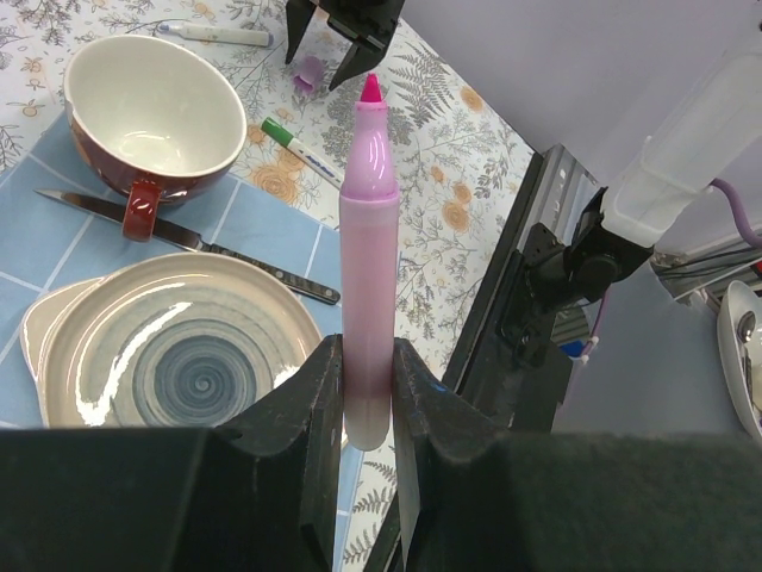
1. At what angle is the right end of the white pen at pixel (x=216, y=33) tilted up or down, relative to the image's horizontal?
6 degrees down
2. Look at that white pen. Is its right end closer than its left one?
no
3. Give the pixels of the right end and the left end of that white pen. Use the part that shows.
(x=272, y=39) and (x=157, y=27)
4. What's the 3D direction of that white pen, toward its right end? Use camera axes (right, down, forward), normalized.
(0.78, -0.20, 0.59)
